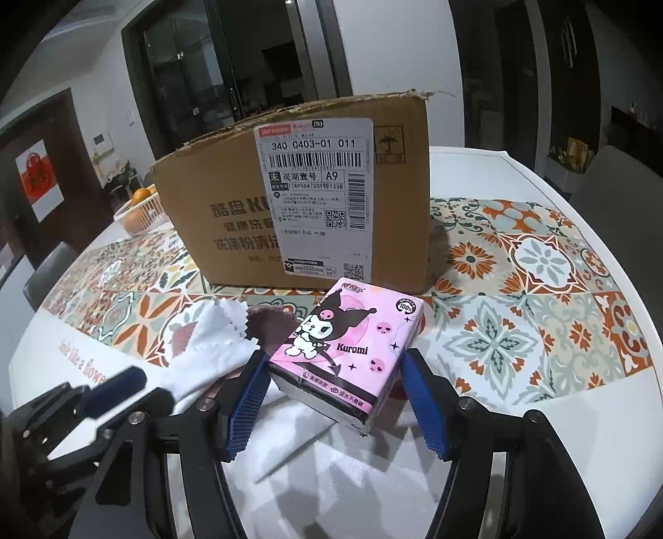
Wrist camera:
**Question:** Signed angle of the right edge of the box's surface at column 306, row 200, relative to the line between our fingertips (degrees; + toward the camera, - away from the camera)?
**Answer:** 13

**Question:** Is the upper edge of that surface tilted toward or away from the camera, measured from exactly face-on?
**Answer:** Toward.

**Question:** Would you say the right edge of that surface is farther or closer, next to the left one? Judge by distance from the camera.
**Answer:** Closer.

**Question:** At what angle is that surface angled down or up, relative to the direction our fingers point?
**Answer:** 32 degrees down.

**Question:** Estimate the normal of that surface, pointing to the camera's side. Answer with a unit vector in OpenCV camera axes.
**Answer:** (-0.23, 0.66, -0.71)

